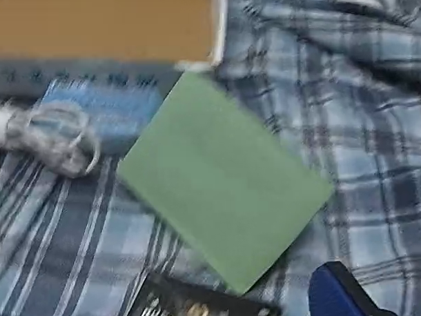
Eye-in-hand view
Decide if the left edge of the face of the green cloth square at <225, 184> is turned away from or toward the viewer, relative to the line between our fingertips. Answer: away
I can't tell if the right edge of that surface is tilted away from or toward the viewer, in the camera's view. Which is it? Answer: toward
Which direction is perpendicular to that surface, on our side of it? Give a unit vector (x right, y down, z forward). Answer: [-0.39, -0.02, -0.92]
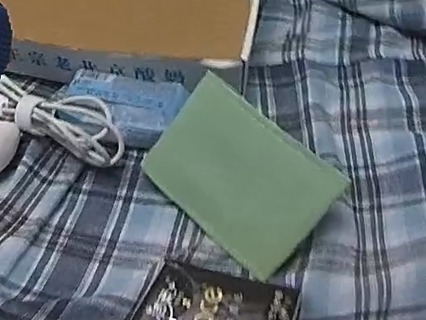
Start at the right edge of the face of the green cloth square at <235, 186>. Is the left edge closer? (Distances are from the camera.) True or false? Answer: false
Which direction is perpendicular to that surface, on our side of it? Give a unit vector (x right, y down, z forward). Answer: [-0.51, 0.05, -0.86]
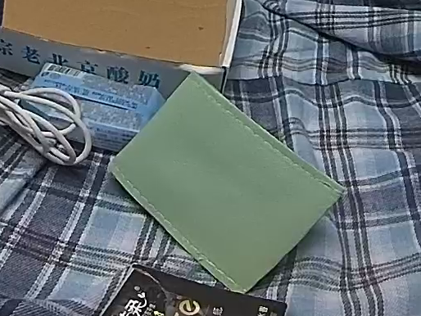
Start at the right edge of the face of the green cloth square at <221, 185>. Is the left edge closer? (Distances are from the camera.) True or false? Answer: false
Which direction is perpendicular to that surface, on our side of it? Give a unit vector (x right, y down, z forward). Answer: [-0.41, -0.05, -0.91]
